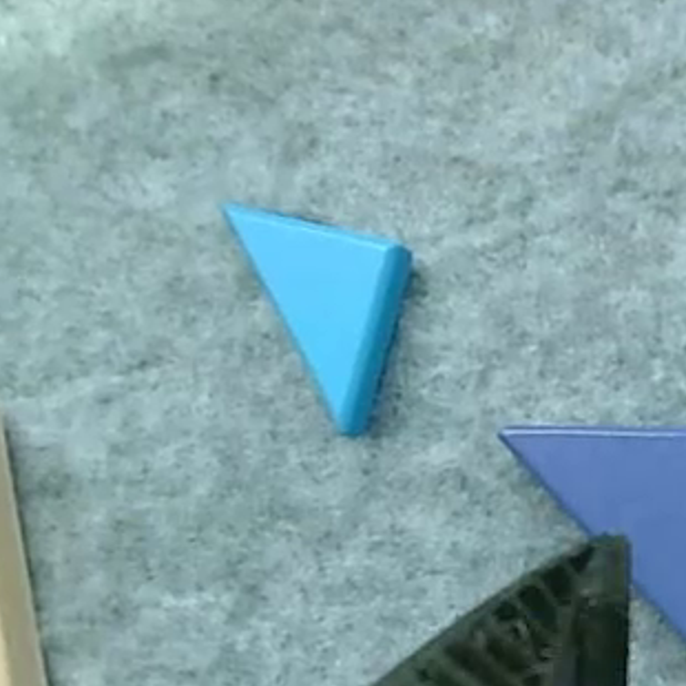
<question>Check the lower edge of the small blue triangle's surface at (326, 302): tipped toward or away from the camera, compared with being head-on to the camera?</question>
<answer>toward</answer>
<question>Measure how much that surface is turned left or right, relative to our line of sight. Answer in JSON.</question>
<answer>{"direction": "left", "degrees": 28}</answer>
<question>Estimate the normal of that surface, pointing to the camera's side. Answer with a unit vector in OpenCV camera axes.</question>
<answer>(-0.45, -0.14, -0.88)</answer>
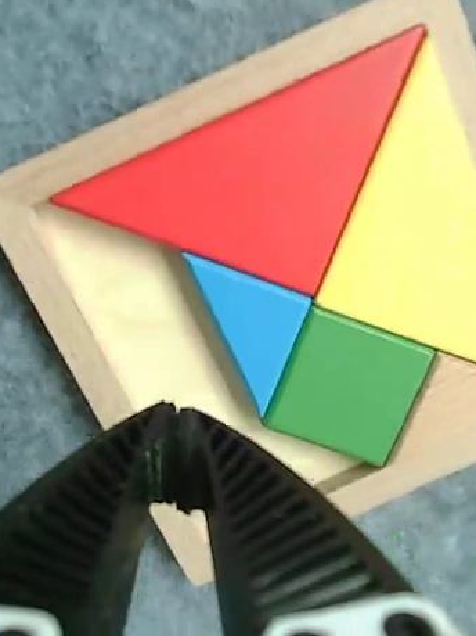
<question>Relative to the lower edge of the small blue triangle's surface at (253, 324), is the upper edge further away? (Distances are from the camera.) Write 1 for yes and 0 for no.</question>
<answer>0</answer>
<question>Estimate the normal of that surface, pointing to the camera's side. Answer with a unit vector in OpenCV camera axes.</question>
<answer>(0.09, 0.24, -0.97)</answer>
